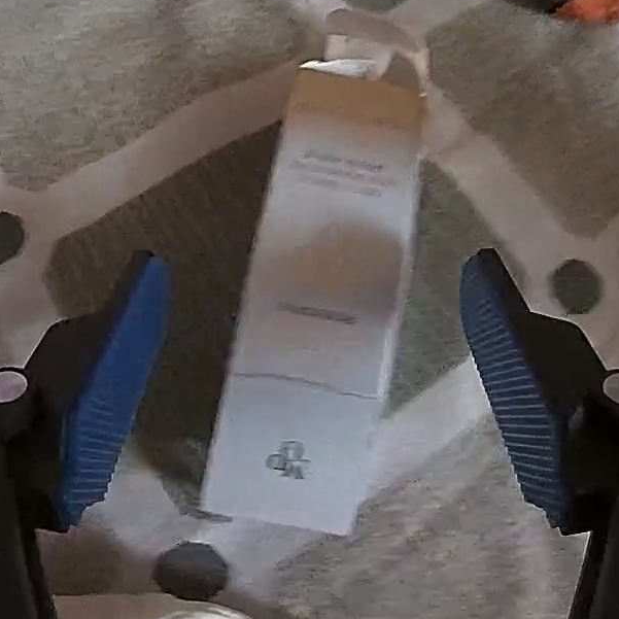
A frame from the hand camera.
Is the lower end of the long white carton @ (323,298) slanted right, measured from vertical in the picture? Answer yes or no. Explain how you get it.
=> Ends: lower (273,530); upper (369,62)
Result: No.
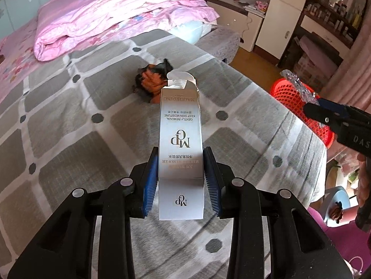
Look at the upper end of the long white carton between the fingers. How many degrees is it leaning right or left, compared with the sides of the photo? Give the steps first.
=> Ends: upper (179,71); lower (181,220)
Result: Left by 1°.
